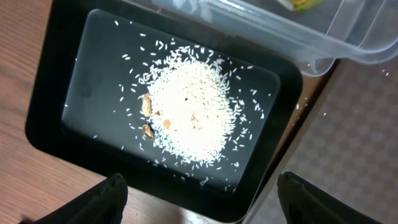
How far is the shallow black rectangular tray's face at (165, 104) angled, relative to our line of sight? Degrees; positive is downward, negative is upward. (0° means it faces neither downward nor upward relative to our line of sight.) 6
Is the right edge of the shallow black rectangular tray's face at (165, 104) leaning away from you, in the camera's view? no
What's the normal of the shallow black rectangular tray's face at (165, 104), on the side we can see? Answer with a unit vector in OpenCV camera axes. [-0.10, 0.14, -0.99]
